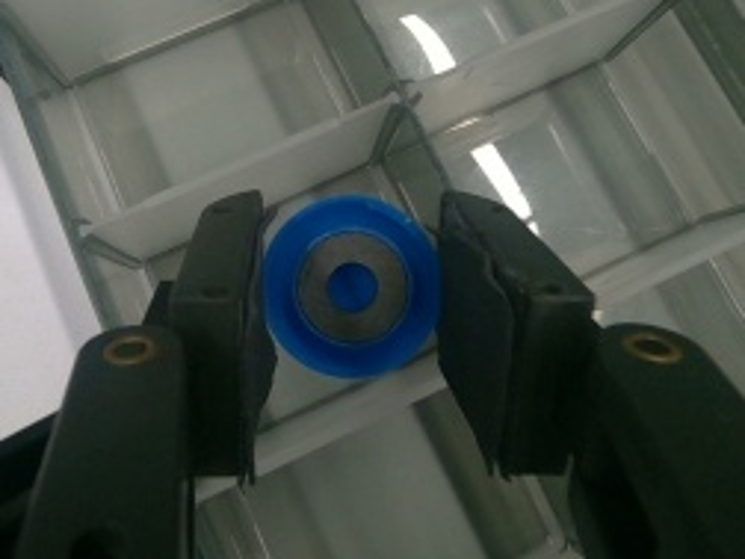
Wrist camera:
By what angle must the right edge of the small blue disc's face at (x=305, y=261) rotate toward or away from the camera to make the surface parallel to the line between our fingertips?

turn it 3° away from the camera

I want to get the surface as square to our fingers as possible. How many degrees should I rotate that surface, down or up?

turn it 14° down

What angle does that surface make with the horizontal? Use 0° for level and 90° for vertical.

16°

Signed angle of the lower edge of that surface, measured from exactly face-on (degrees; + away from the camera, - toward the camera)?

9

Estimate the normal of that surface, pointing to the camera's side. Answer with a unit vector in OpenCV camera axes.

(0.08, 0.19, -0.98)

